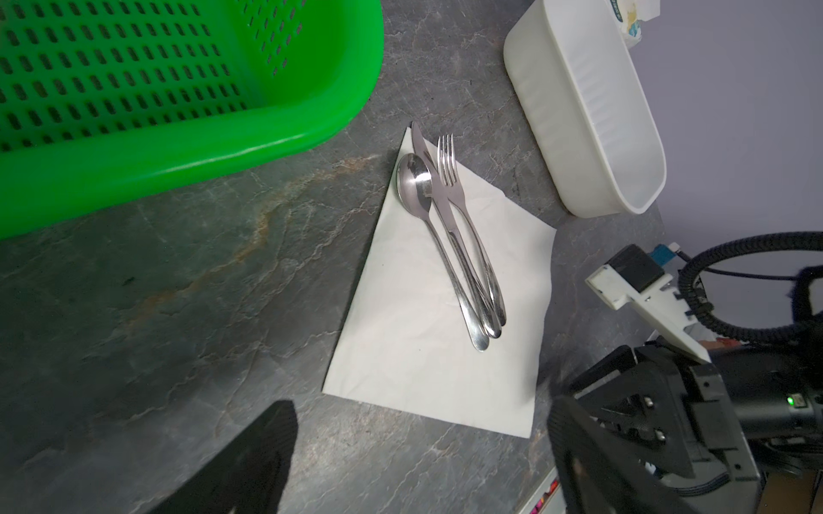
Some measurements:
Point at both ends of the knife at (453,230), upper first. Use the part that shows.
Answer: (411,122) and (495,338)
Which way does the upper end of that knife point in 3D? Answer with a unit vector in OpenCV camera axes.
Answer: [-0.39, -0.92, -0.06]
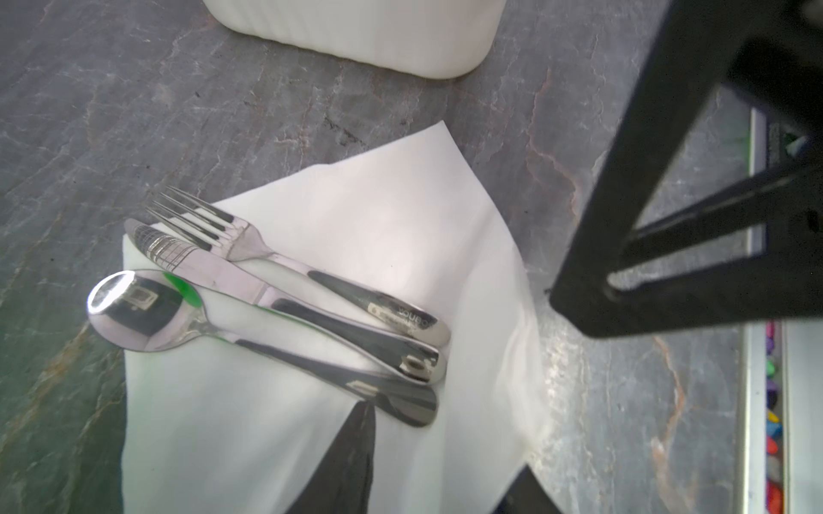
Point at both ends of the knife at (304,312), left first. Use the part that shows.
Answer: (118,230) and (444,373)
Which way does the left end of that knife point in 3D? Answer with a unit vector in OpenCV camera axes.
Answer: [-0.93, -0.34, 0.14]
